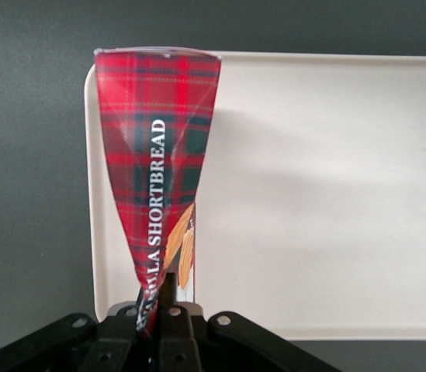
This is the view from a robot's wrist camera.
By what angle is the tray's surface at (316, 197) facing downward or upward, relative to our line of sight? downward by 14°
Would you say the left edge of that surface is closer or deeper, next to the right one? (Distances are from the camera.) closer
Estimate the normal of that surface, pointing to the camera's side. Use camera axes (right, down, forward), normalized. [0.12, 0.19, -0.97]
